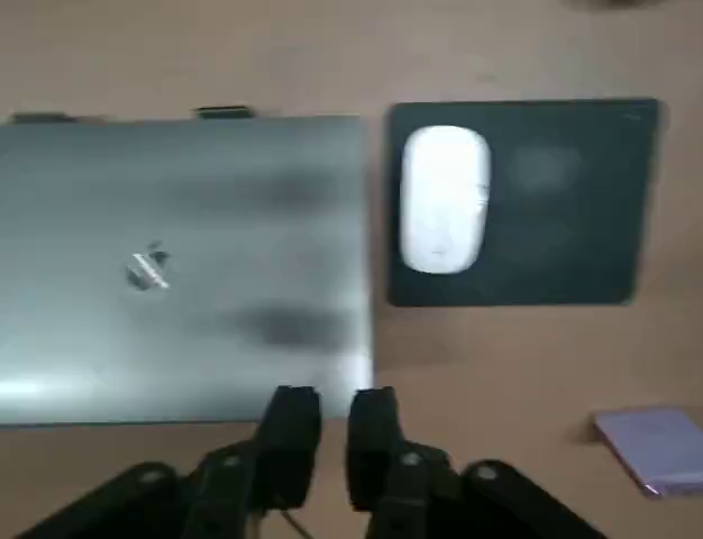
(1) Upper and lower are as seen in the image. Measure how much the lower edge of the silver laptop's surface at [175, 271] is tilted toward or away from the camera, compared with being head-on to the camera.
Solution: 4 degrees toward the camera
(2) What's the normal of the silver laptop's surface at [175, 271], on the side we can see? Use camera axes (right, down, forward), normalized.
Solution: (-0.02, -0.07, -1.00)
